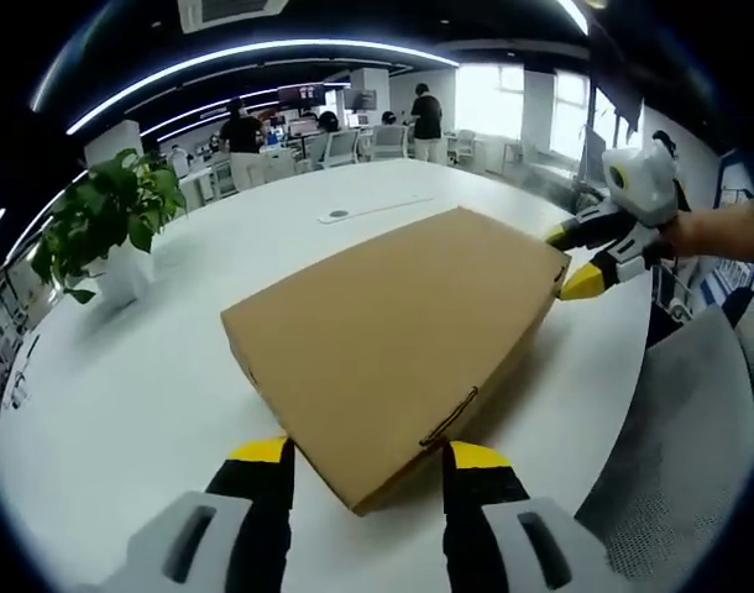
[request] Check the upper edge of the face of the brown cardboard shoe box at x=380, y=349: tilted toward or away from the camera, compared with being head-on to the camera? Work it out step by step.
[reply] Normal (right, down, forward): (-0.01, -0.77, -0.64)
Result: away from the camera
